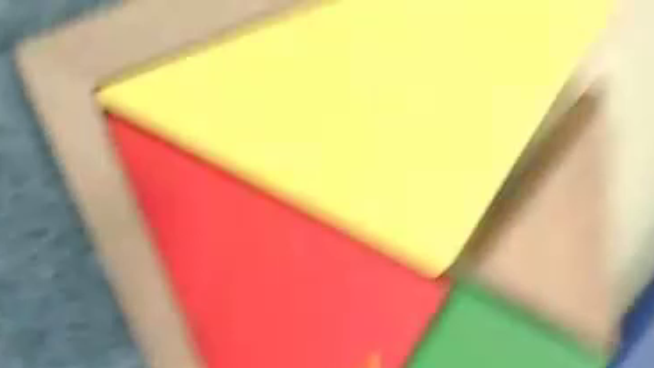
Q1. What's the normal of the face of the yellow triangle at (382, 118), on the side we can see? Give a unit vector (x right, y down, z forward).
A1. (-0.01, 0.18, -0.98)

